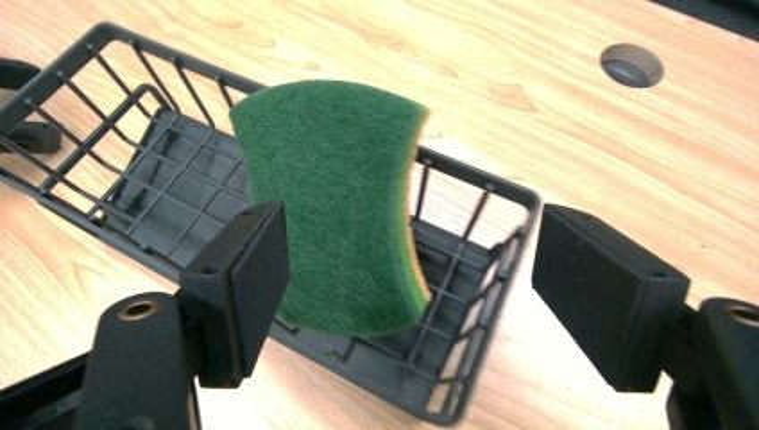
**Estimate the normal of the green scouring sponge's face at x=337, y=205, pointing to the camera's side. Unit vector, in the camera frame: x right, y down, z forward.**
[-0.26, 0.20, -0.94]

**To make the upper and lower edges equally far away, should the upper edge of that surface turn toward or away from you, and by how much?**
Turn it 11 degrees away from me

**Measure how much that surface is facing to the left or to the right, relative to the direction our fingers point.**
16 degrees left

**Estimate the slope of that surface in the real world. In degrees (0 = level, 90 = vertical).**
40 degrees

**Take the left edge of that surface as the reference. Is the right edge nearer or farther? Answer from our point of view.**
Nearer

